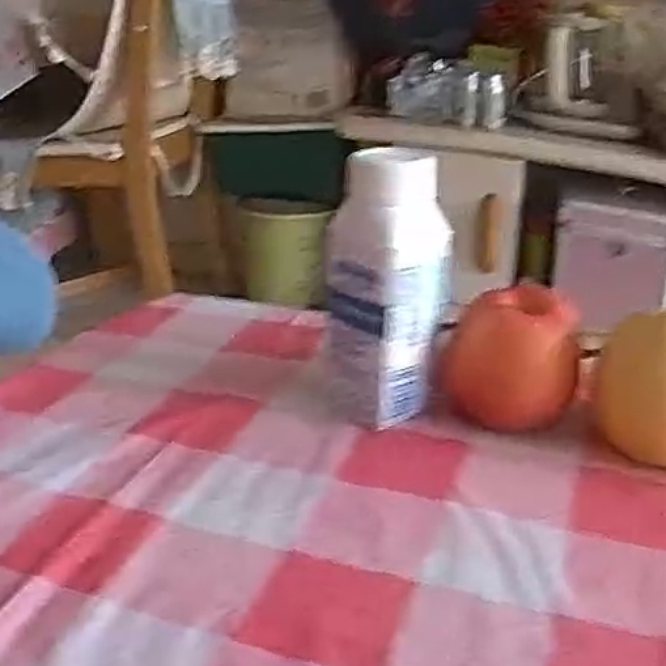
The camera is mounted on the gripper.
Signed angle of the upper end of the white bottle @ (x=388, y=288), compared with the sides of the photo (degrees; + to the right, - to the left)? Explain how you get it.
Ends: upper (x=399, y=148); lower (x=372, y=429)
Result: 6
